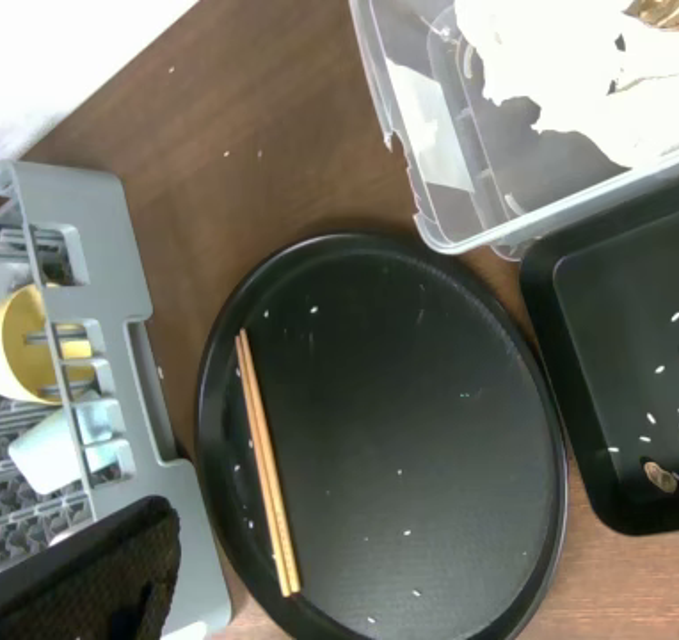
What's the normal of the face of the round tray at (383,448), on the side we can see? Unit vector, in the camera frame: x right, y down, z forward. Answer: x=-0.62, y=0.05, z=-0.78
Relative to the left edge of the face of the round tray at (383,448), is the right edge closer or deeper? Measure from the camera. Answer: Closer.
